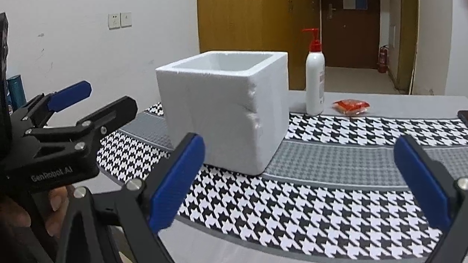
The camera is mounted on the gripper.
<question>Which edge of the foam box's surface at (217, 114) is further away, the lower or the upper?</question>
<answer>The lower edge.</answer>
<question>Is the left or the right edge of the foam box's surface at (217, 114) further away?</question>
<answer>The left edge.</answer>
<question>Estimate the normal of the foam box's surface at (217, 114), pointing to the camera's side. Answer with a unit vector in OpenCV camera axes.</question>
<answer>x=-0.45, y=0.47, z=-0.76</answer>
